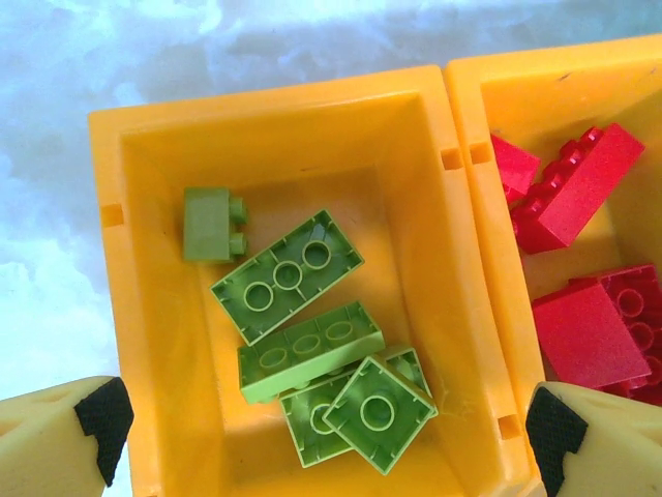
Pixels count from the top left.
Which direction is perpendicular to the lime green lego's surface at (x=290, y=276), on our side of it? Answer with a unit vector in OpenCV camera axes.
x=0.03, y=-0.19, z=-0.98
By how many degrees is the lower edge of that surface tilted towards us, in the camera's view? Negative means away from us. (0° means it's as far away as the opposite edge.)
7
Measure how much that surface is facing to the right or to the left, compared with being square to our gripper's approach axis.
To the right by 2 deg.
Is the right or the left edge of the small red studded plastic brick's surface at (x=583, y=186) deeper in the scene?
The right edge.
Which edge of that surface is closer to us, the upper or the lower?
The lower edge.
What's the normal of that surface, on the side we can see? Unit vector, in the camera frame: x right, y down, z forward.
x=0.09, y=-0.12, z=-0.99
